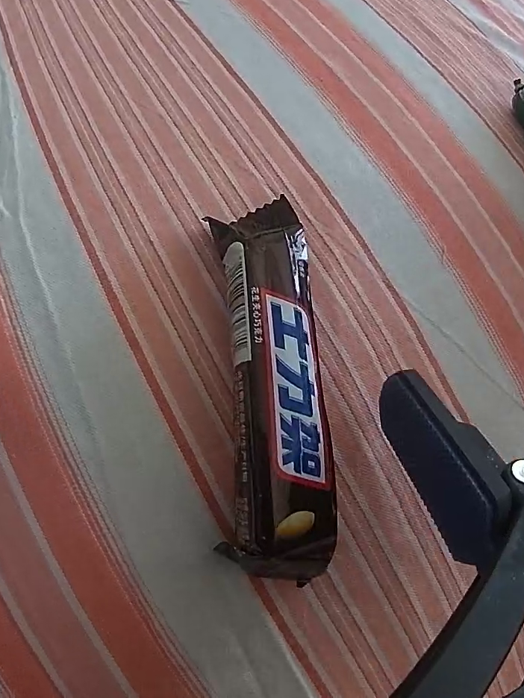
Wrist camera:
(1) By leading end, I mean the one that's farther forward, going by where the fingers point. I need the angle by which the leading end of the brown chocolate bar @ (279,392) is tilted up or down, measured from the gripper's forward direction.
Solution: 46° up
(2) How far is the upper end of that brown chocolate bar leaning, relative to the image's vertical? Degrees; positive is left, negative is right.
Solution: 5
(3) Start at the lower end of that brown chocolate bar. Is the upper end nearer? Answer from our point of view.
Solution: No
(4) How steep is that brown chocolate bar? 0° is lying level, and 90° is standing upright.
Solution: 1°
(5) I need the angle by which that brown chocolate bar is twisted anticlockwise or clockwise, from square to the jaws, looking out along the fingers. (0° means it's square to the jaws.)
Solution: 3° anticlockwise
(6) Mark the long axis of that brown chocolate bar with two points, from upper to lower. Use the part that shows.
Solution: (256,198) and (291,585)
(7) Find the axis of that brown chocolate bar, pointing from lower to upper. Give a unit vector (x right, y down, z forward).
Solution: (-0.10, -0.96, 0.25)
